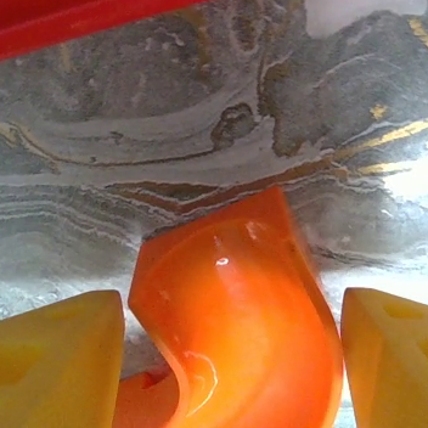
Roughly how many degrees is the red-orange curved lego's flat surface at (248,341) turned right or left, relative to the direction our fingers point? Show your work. Normal (right, down, forward): [-0.07, 0.29, -0.95]
Fingers: [0.03, -0.57, 0.82]
Result: Left by 2°.
